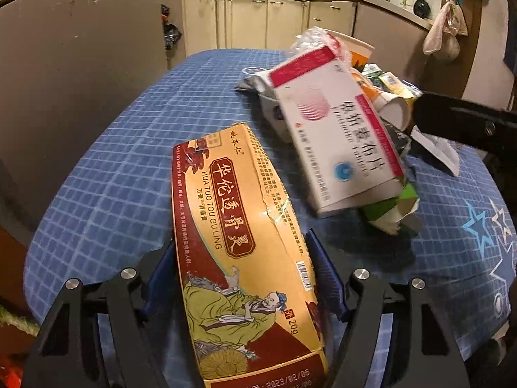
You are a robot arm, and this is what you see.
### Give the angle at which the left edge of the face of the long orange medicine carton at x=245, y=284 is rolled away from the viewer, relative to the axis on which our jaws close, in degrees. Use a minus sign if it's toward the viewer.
2

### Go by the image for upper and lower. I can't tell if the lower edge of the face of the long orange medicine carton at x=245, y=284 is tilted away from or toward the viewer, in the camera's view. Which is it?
Toward.

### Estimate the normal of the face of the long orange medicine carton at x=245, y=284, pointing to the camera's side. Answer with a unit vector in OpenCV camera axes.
x=0.03, y=-0.61, z=-0.79

